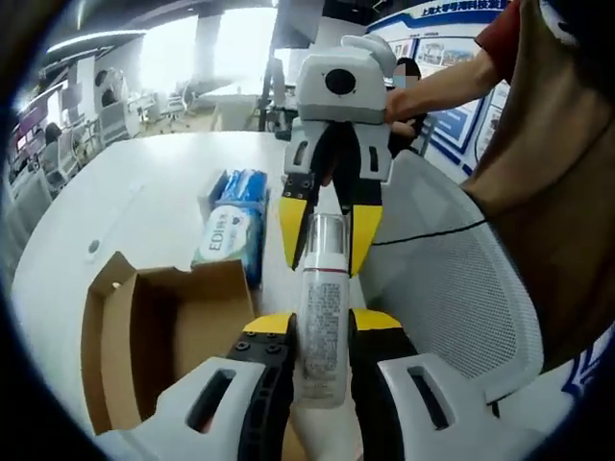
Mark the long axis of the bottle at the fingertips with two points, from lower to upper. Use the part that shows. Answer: x=320, y=408 and x=326, y=214
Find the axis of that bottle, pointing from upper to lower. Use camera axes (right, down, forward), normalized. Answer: (-0.07, 0.83, -0.56)
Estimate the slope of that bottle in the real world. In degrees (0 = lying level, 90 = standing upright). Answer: 12 degrees
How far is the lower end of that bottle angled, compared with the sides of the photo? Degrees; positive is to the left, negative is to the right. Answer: 2
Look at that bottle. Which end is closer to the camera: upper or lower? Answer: The lower end
